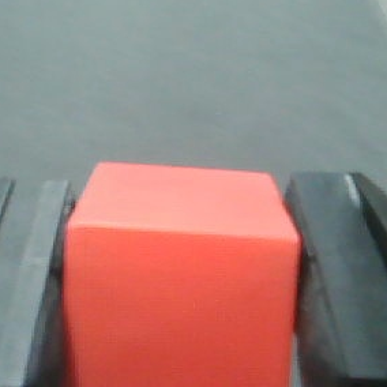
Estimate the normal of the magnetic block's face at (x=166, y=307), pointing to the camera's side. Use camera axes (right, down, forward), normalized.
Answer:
[0.08, 0.37, -0.93]
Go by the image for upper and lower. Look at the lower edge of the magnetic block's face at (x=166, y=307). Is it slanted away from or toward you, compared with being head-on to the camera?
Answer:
Away.
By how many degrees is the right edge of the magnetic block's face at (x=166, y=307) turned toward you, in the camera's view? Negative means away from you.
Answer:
-3
